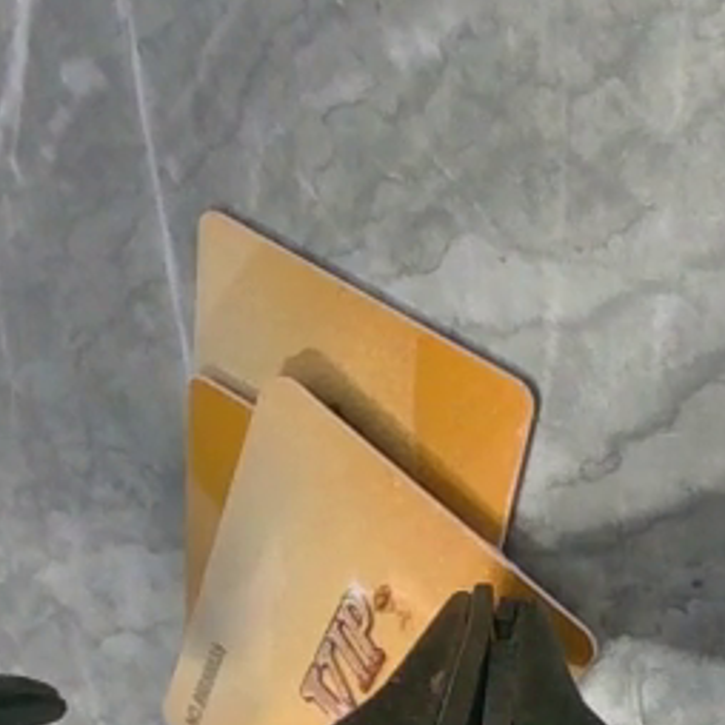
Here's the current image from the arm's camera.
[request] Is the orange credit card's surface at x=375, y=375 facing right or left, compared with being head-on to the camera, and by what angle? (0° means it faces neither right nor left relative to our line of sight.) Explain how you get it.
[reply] Normal (right, down, forward): [-0.66, 0.35, -0.66]
Result: Left by 45 degrees.
